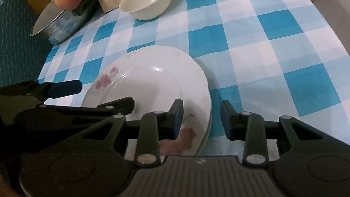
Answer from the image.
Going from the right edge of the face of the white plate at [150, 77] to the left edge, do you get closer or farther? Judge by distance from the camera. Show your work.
Normal (right, down, forward): (-0.53, -0.36, -0.77)
Result: farther
